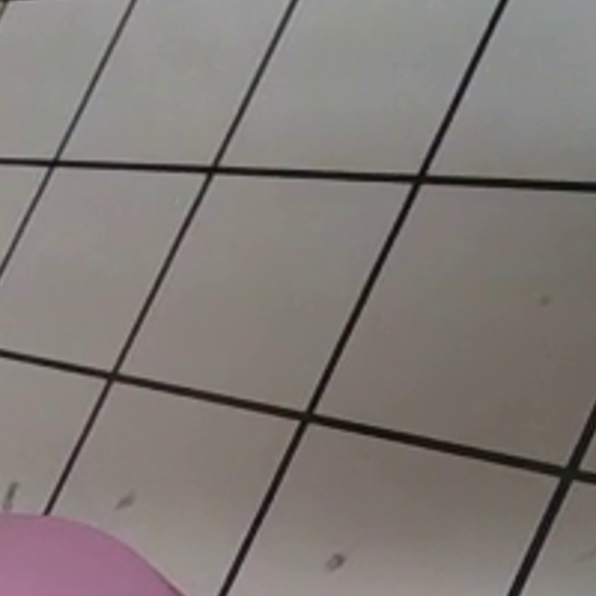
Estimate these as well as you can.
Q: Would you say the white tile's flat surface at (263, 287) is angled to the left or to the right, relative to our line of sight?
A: left
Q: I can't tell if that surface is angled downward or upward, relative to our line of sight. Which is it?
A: up
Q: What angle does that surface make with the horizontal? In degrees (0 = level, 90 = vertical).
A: 0 deg
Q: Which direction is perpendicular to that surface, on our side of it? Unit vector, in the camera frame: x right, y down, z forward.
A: [-0.44, -0.52, -0.73]
